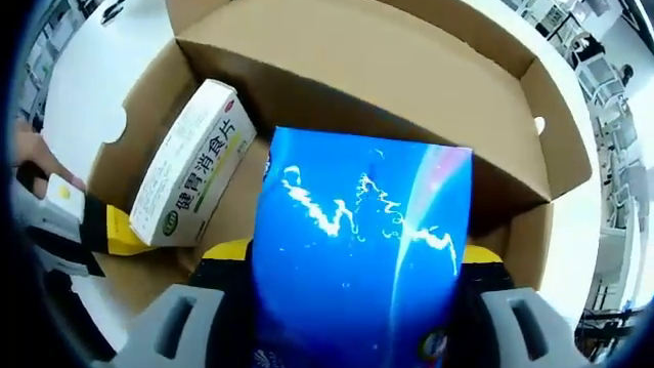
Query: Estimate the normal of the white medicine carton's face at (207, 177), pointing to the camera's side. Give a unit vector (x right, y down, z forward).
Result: x=0.89, y=0.44, z=-0.10
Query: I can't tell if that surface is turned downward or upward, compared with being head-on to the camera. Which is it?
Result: down
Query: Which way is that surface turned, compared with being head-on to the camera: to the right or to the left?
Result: right
